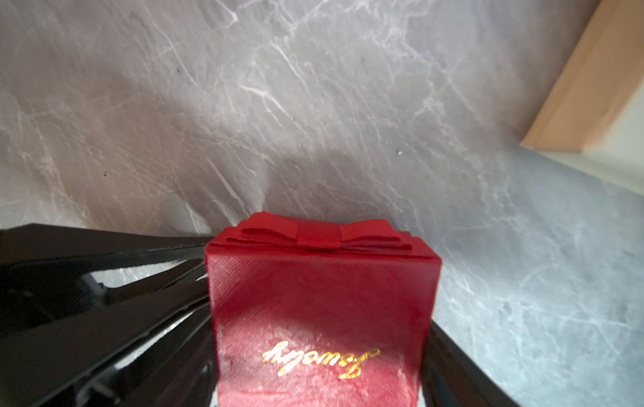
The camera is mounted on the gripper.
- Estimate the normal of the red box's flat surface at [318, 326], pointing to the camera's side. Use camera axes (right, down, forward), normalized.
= (0.00, 0.22, -0.98)
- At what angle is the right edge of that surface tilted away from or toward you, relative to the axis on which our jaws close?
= 1 degree toward me
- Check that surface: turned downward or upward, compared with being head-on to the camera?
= downward
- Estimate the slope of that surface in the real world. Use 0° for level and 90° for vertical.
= 8 degrees
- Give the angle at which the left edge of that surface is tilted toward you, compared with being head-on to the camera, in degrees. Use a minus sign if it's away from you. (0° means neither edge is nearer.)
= -2
